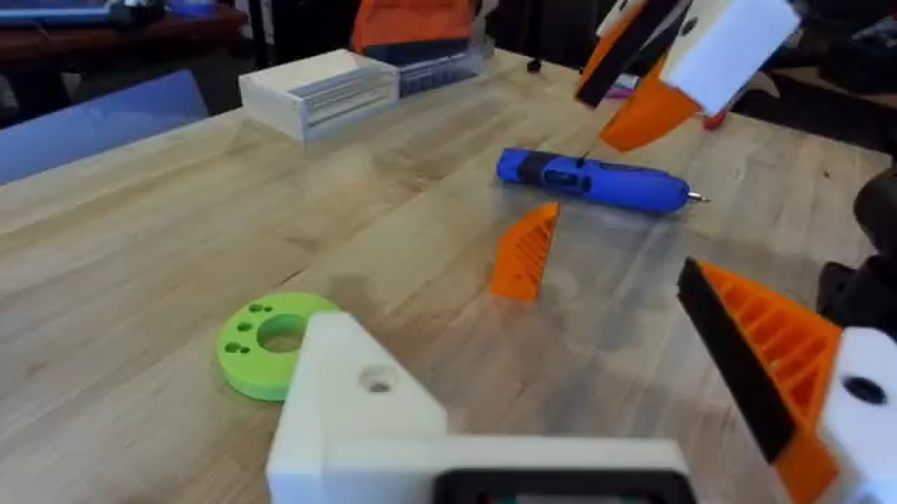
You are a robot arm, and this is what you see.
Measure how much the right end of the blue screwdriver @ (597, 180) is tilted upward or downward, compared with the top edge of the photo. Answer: 11 deg down
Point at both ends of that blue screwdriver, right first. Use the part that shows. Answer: (708, 202) and (498, 160)
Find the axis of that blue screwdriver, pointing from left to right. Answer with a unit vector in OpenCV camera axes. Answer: [0.94, 0.24, -0.23]
